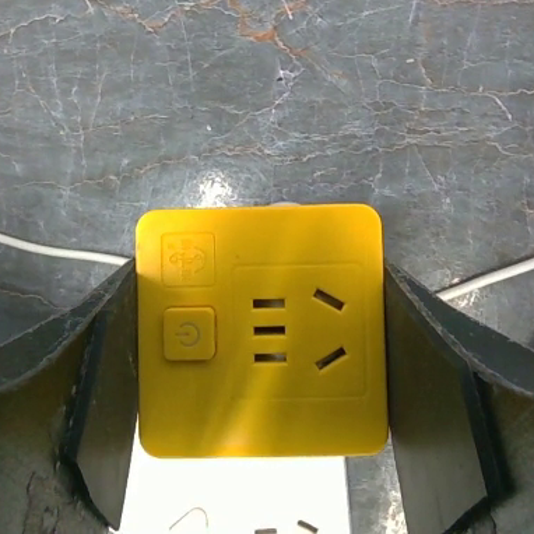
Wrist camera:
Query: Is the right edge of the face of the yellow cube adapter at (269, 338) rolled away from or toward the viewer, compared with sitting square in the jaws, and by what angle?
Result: toward the viewer by 2 deg
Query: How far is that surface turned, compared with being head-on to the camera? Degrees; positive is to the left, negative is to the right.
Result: 2
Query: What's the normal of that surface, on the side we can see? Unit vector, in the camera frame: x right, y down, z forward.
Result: x=-0.03, y=0.03, z=-1.00
